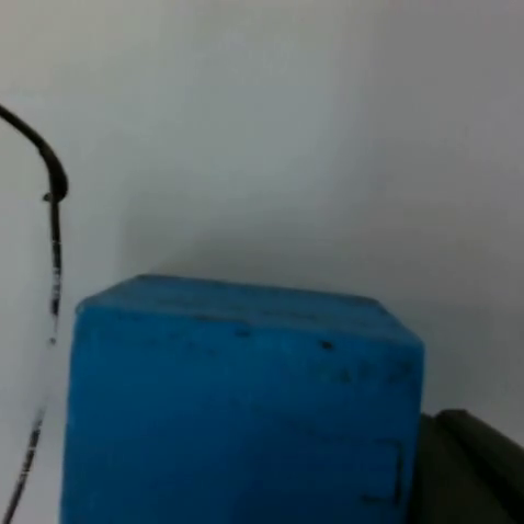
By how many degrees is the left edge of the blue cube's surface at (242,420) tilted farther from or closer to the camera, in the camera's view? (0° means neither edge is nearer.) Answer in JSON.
{"direction": "farther", "degrees": 3}
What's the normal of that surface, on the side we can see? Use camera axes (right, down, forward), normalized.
[-0.03, 0.04, -1.00]
